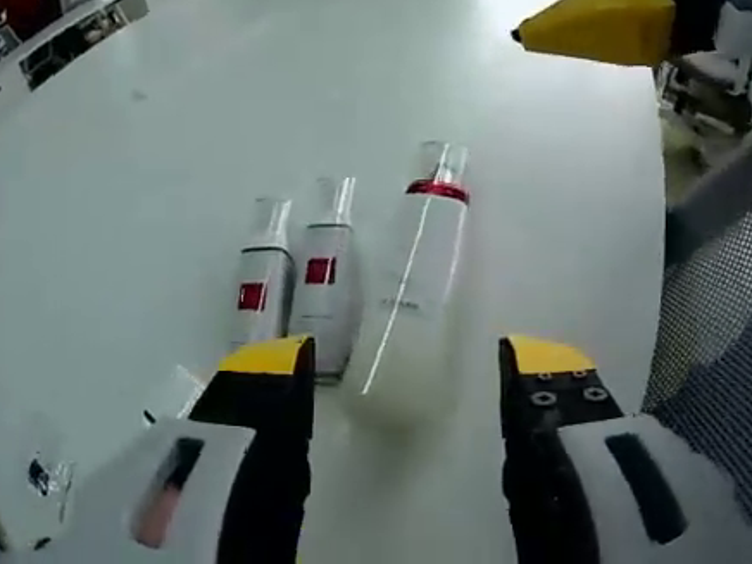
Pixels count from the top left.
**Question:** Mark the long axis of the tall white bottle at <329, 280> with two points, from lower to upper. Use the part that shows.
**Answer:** <330, 382> and <331, 177>

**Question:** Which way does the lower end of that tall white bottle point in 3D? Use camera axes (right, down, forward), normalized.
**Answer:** [0.05, 0.90, -0.43]

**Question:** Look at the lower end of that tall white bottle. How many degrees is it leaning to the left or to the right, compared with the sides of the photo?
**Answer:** 0°

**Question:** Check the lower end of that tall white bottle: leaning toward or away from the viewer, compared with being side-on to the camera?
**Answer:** Toward

